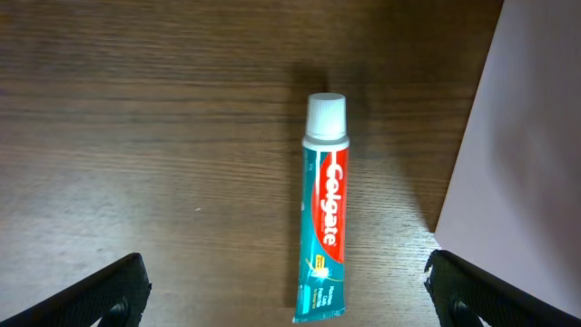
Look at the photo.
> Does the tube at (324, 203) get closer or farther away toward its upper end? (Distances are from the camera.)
Closer
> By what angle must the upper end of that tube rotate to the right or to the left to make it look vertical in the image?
Turn it left by 3 degrees
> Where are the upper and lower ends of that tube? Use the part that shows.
(330, 93) and (318, 324)
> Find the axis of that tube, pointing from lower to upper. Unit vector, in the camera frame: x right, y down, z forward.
(0.00, -0.91, -0.41)
